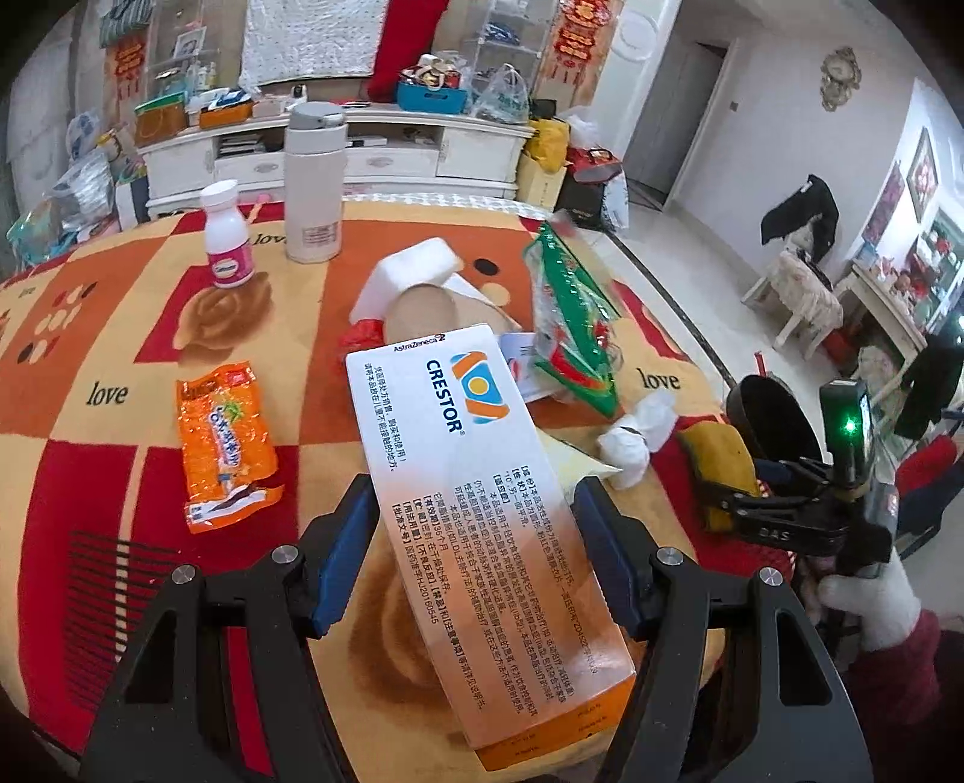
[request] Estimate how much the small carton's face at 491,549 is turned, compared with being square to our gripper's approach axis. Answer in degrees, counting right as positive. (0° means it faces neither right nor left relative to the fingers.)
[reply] 8
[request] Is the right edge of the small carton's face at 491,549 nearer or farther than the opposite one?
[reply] Farther
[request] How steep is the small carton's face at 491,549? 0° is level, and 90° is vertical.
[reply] 12 deg
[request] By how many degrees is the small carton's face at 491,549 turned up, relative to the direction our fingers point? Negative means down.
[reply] 45
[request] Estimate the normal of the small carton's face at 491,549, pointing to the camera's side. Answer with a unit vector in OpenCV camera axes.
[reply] [0.12, -0.50, -0.86]
